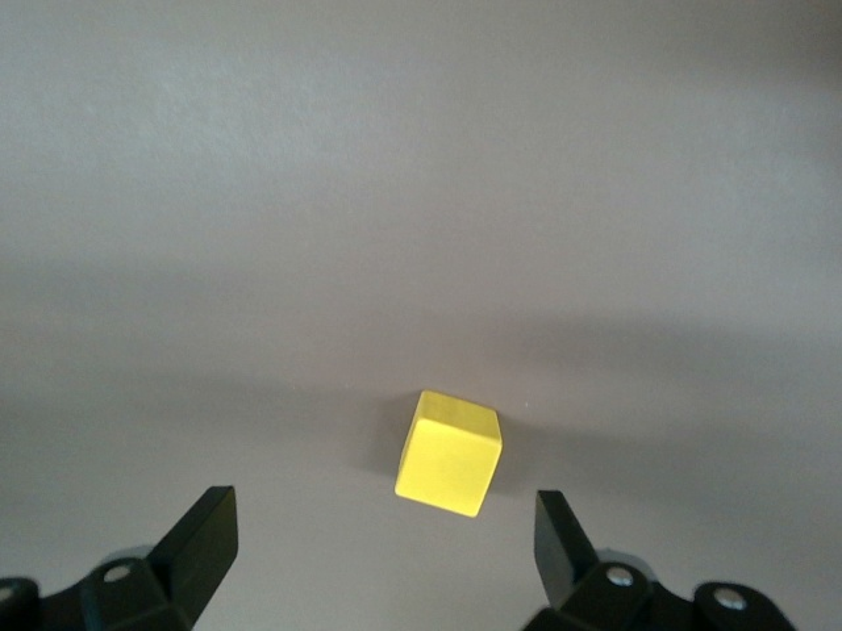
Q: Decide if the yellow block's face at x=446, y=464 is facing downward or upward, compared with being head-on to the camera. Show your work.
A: Normal (right, down, forward): (-0.10, 0.19, -0.98)
Result: Down.
